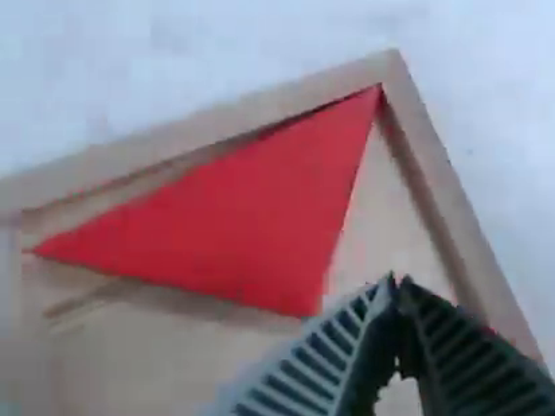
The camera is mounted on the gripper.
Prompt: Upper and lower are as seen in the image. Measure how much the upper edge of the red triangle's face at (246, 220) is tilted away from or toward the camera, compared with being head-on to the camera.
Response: Away from the camera by 9°.

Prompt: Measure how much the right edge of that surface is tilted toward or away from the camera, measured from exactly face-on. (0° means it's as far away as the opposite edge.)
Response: Away from the camera by 4°.

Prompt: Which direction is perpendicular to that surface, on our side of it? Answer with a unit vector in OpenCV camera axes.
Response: x=0.11, y=-0.17, z=-0.98

